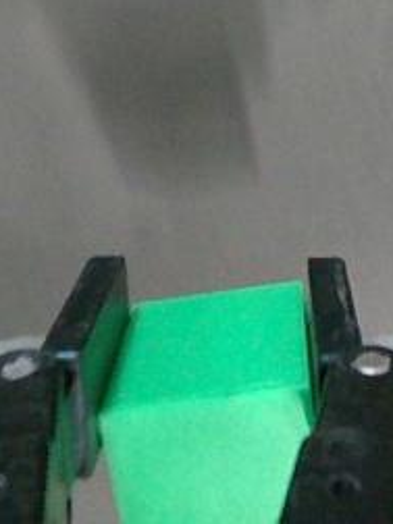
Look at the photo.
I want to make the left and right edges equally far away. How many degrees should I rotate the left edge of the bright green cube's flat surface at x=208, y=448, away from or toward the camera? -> Turn it toward the camera by 2°
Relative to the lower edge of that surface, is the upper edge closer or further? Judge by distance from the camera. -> Closer
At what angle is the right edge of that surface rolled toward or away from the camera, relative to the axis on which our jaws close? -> Away from the camera by 2°
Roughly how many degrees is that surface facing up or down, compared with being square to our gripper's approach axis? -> Down by 6°
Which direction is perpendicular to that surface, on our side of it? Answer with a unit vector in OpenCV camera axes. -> x=-0.05, y=0.45, z=-0.89
